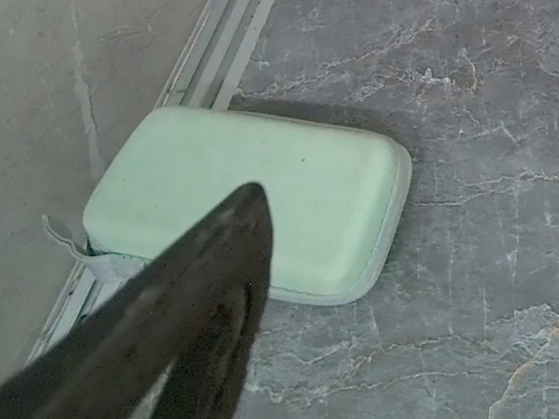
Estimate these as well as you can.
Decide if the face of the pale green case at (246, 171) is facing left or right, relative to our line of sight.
Left.
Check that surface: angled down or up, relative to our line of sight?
Up.
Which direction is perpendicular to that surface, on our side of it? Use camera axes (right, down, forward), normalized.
x=-0.49, y=-0.29, z=-0.82
